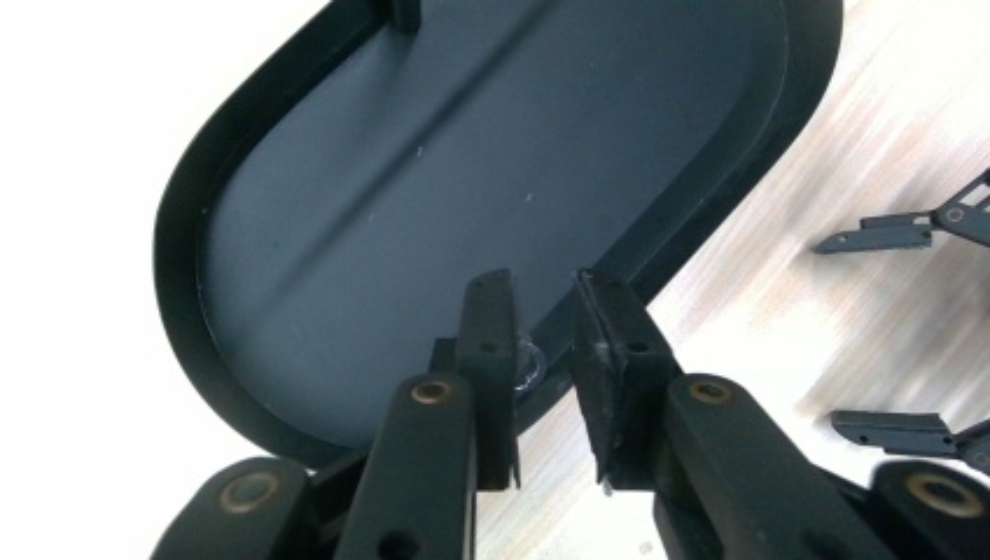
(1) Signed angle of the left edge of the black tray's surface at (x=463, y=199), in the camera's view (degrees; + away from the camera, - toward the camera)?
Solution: -6
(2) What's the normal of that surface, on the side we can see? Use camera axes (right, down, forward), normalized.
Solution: (0.16, -0.01, -0.99)
